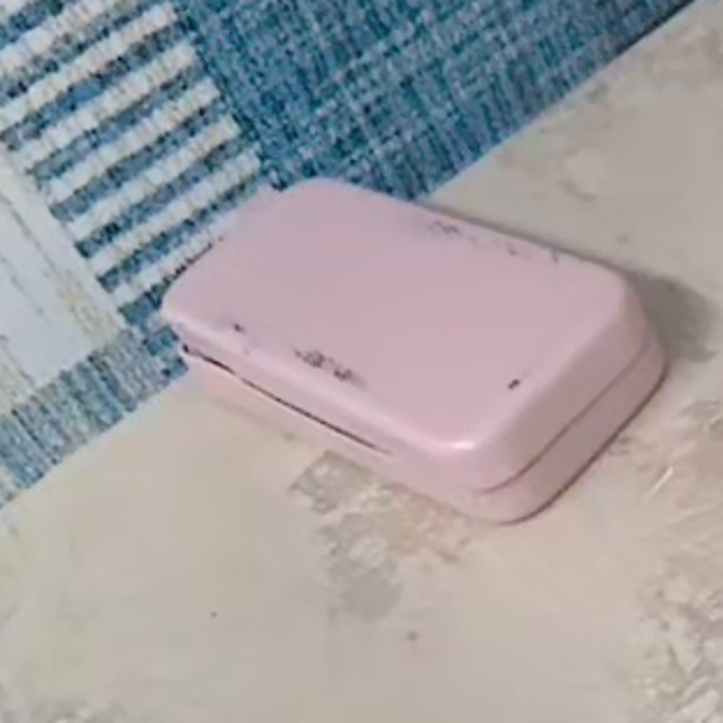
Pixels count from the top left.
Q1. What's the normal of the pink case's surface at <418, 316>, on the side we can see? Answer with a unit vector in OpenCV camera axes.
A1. x=-0.44, y=-0.74, z=-0.50

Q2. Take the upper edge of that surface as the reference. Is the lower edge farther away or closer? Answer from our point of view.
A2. Closer.

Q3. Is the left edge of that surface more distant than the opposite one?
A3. Yes.

